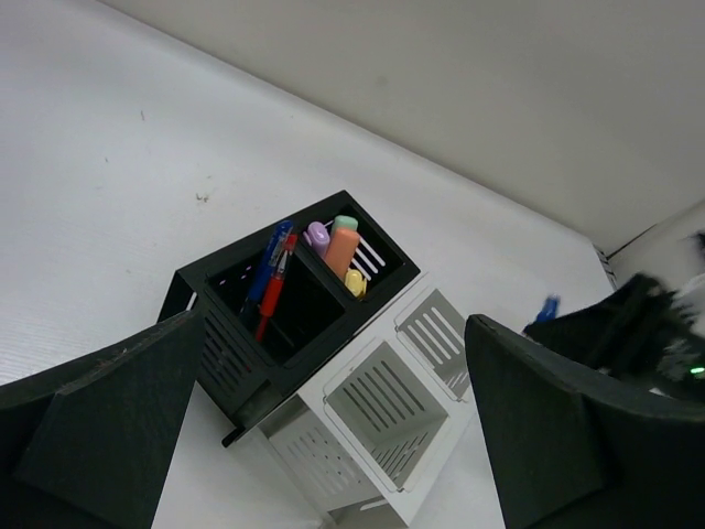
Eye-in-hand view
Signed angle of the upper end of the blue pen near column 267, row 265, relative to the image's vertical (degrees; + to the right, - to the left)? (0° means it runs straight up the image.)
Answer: 23
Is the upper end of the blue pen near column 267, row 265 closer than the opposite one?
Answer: yes
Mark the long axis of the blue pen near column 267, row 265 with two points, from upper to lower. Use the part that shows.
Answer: column 286, row 219 and column 247, row 313
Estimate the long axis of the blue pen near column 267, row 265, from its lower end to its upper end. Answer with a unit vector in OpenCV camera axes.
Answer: [0.42, -0.88, -0.24]
